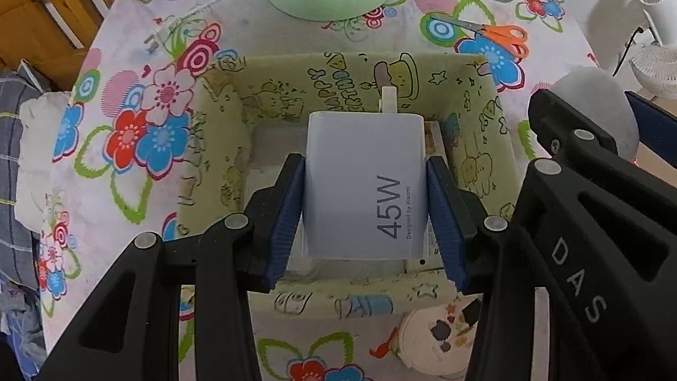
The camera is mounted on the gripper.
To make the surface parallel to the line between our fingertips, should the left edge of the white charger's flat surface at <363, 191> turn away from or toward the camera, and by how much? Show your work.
Normal (right, down, forward): (-0.08, -0.12, -0.99)
Line between the fingertips: (1.00, 0.01, -0.06)
Result: Turn it toward the camera by 1°.
